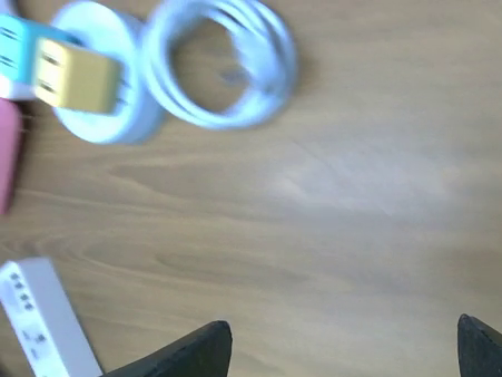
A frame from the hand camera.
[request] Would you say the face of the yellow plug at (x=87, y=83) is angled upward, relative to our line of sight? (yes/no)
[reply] no
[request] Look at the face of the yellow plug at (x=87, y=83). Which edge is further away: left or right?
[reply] right
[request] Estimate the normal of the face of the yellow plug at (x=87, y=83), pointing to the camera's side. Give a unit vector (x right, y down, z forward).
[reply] [0.73, 0.36, -0.58]
